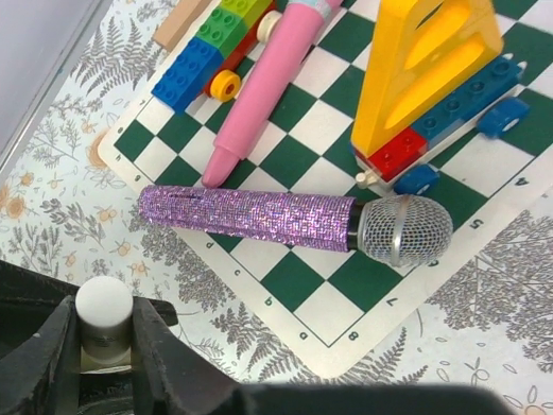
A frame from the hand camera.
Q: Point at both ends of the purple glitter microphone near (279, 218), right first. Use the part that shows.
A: (451, 238) and (139, 202)
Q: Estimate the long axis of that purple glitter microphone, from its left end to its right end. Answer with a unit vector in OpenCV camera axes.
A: x=0.93, y=0.11, z=-0.34
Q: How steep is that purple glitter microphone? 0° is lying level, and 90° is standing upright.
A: 3 degrees
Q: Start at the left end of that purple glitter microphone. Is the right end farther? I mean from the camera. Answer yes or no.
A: no
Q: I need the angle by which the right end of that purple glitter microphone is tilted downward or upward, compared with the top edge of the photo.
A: down by 7 degrees
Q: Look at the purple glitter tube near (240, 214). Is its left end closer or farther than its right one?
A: farther
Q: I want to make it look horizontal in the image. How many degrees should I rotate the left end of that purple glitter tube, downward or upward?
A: turn it down by 7 degrees
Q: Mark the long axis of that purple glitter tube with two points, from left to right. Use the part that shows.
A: (139, 201) and (353, 228)
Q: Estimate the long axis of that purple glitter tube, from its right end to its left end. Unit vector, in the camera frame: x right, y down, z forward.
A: x=-0.94, y=-0.12, z=0.32
